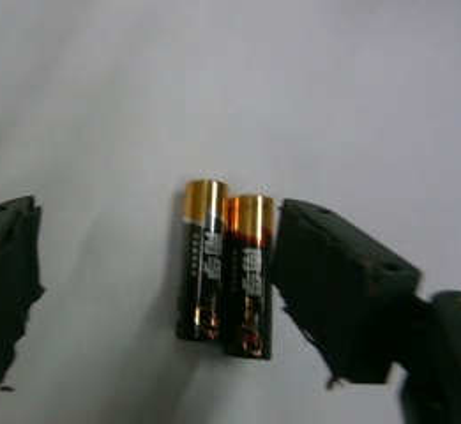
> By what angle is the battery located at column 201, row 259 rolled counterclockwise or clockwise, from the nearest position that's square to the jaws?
7° clockwise.
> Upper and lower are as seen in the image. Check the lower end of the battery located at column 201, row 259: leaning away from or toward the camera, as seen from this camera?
Toward the camera.
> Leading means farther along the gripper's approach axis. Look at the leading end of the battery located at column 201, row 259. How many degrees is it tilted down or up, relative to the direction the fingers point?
58° up.
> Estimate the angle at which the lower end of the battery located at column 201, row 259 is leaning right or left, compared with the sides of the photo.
3° left.
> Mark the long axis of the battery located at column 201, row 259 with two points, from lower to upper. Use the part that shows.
column 196, row 341 and column 205, row 180
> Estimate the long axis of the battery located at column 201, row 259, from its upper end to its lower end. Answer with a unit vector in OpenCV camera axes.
(-0.03, 0.96, -0.27)
